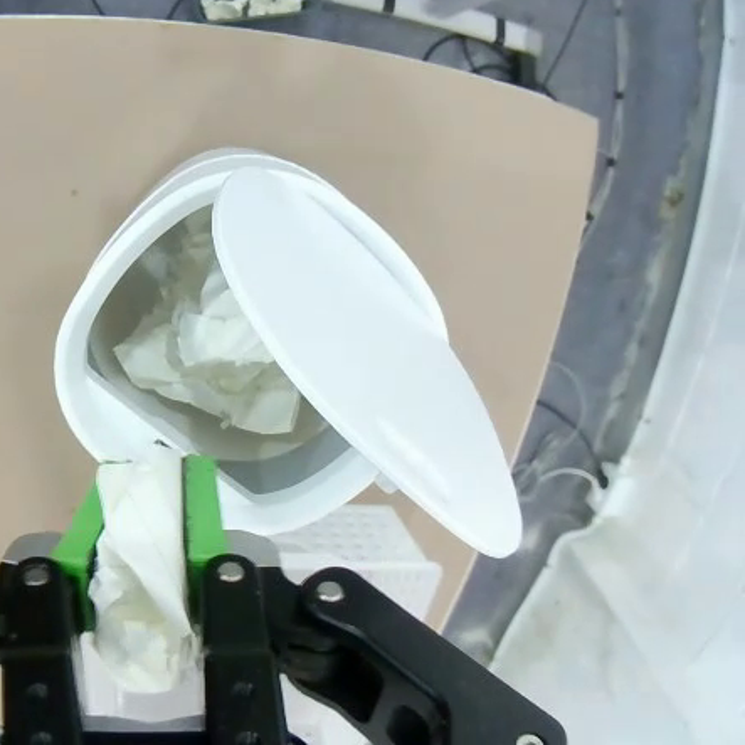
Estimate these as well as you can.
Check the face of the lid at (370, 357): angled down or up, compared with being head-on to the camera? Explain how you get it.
Normal (right, down, forward): (0.75, -0.58, -0.32)
Result: Up
